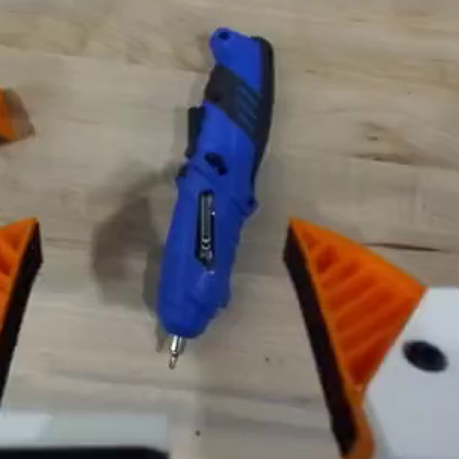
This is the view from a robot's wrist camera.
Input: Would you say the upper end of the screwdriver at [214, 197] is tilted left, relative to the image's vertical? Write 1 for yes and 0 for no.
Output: 0
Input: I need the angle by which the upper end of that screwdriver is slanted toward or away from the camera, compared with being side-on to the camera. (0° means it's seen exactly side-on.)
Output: 5° away from the camera.
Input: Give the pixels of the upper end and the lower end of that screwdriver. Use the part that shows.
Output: [253, 33] and [176, 359]
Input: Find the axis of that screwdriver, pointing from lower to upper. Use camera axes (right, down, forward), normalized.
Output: x=0.23, y=-0.97, z=0.03
